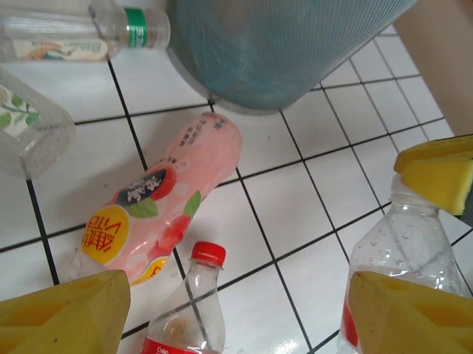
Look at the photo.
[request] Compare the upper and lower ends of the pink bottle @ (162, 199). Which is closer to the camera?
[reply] Lower.
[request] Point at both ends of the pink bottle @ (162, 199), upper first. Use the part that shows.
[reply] (230, 120) and (85, 290)
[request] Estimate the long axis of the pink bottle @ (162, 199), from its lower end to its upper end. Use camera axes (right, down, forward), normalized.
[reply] (0.51, -0.70, 0.50)
